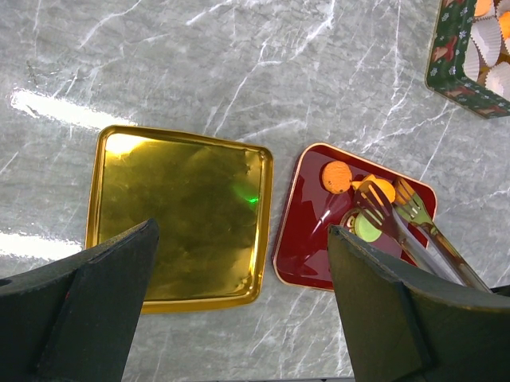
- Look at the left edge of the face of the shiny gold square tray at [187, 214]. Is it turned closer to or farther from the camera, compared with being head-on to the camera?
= closer
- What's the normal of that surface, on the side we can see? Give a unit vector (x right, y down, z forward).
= (0.40, 0.06, -0.91)
